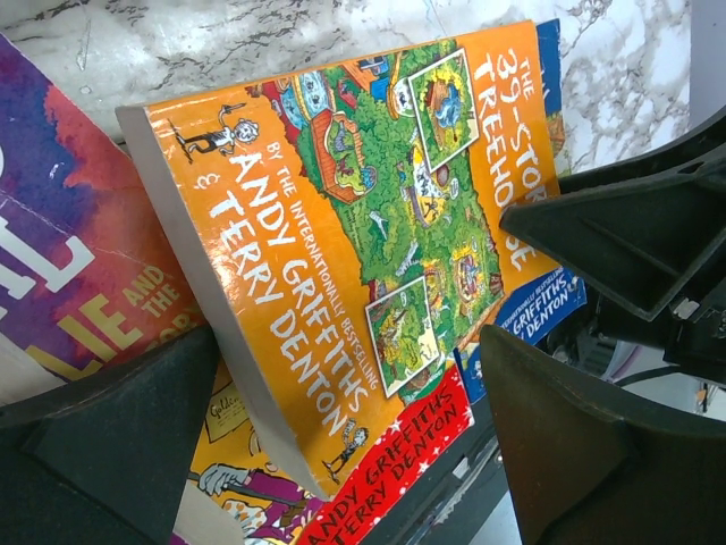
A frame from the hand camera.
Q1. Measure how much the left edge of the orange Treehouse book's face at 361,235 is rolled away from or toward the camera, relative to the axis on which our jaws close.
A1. Toward by 44°.

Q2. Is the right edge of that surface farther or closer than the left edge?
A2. Farther.

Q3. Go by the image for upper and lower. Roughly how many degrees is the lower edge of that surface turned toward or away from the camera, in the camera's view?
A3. Away by 3°.

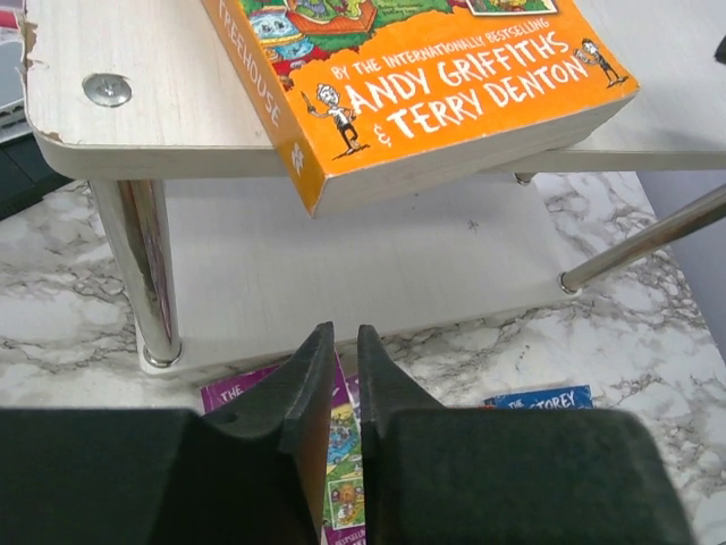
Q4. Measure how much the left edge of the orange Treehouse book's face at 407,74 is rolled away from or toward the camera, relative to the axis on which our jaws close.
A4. Toward by 16°.

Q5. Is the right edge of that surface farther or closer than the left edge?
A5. Farther.

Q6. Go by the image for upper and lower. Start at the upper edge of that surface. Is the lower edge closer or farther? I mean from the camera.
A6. Closer.

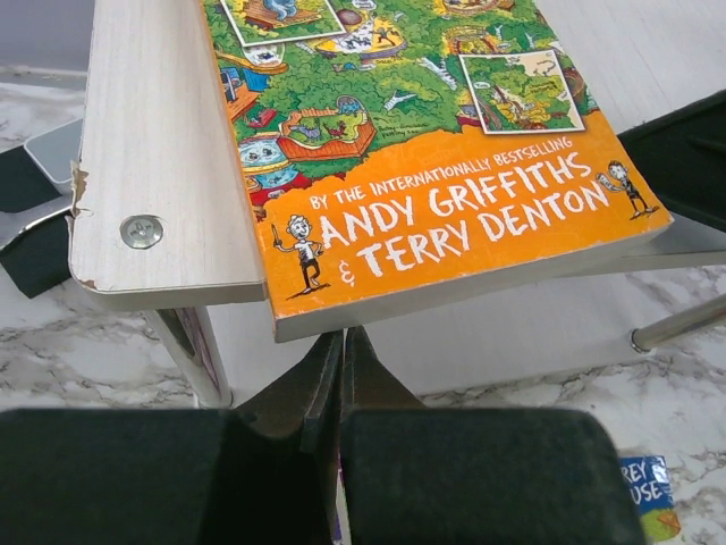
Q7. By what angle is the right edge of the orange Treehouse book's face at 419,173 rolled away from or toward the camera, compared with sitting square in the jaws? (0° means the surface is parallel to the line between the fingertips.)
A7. Away by 8°.

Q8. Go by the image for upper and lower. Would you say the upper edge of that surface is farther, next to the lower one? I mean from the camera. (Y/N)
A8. Y

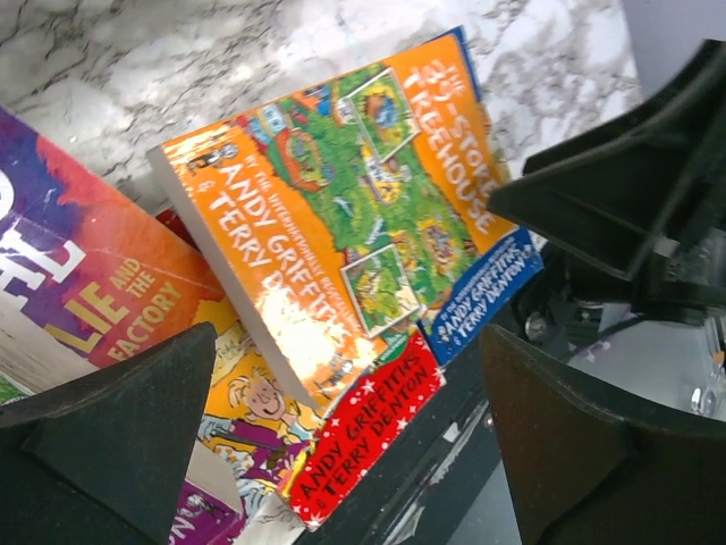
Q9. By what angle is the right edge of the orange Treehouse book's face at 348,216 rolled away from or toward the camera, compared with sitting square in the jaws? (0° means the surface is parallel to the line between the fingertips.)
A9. Away by 39°.

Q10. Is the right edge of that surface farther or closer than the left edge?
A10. Farther.

